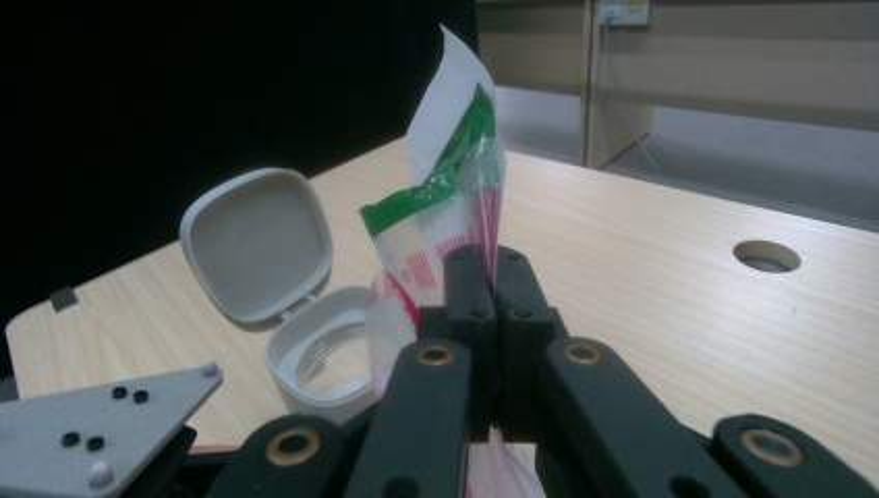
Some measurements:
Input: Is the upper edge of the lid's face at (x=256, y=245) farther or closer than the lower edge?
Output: closer
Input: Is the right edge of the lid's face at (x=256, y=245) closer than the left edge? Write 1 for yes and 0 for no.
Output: 0
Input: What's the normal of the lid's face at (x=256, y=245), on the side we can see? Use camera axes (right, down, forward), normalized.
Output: (0.76, 0.28, -0.58)
